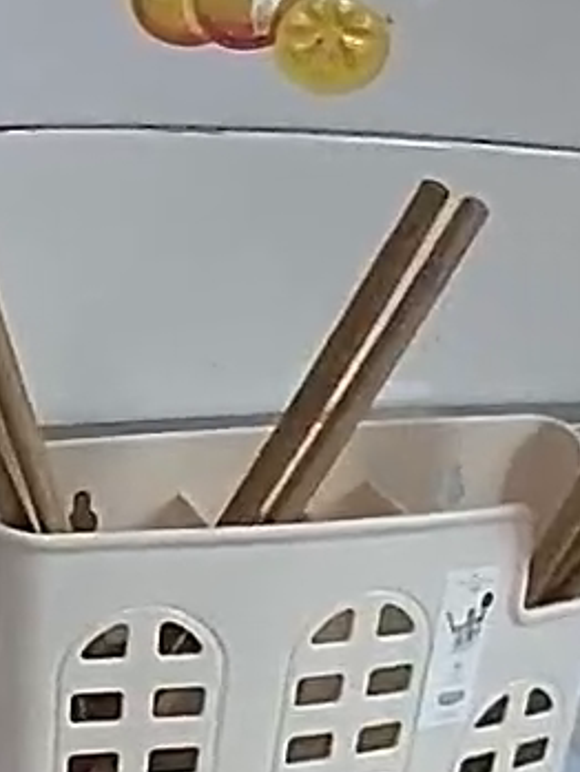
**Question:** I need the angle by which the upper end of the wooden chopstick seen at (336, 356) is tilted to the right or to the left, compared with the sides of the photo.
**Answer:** right by 31°

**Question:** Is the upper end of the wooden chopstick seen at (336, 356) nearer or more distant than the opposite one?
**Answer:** nearer

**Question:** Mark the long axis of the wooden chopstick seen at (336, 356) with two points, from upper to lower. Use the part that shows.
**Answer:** (440, 182) and (231, 529)

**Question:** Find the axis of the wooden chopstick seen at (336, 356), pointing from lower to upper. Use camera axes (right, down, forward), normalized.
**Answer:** (0.49, -0.81, -0.31)

